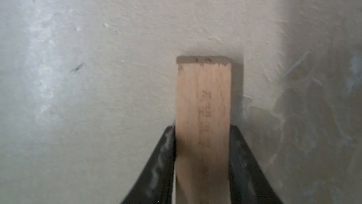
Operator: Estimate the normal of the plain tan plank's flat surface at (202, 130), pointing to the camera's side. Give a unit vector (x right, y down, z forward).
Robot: x=-0.02, y=0.37, z=-0.93
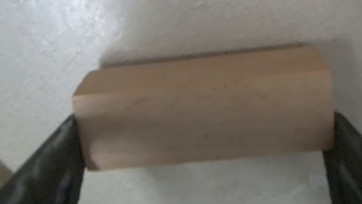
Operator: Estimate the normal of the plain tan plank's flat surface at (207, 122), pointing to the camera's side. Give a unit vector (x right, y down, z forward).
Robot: x=-0.09, y=0.52, z=-0.85
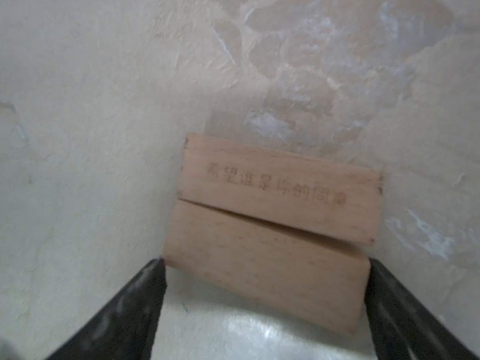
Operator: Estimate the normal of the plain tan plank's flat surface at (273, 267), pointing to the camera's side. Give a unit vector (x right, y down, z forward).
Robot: x=-0.26, y=0.10, z=-0.96
